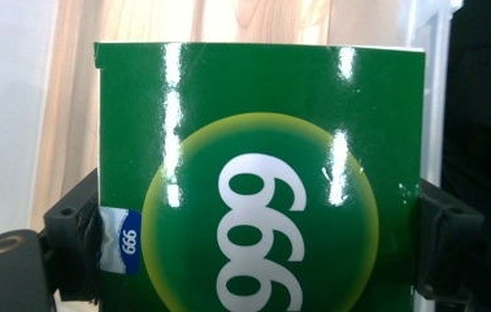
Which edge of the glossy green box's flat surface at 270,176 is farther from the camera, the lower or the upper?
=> Lower
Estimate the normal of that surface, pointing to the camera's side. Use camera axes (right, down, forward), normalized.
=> x=0.07, y=0.07, z=-0.99
